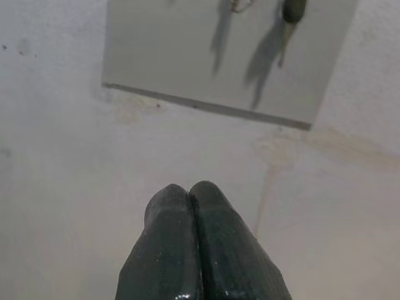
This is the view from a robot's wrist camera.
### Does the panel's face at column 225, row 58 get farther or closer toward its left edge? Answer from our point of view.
Farther

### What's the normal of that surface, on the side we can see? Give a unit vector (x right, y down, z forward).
x=-0.25, y=0.29, z=-0.92

